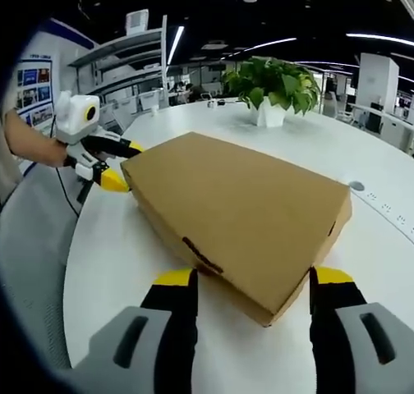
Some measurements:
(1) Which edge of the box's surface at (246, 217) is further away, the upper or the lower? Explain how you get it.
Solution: Normal (right, down, forward): (-0.18, -0.76, -0.62)
Result: Upper.
